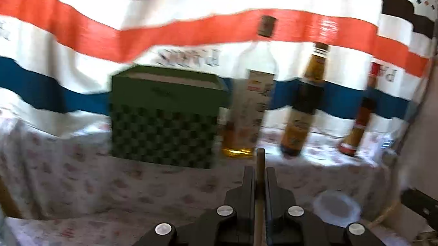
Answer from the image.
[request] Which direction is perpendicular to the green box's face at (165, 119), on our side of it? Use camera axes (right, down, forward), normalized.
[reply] x=0.10, y=0.39, z=-0.92
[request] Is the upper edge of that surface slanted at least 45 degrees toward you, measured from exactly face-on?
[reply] no
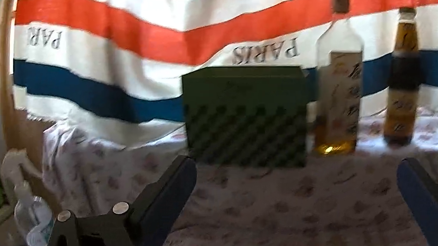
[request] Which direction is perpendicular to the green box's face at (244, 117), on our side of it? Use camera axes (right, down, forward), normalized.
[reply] x=-0.26, y=0.33, z=-0.91
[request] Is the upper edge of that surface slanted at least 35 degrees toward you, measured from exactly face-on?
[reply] no
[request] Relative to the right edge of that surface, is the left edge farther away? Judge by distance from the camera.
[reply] yes
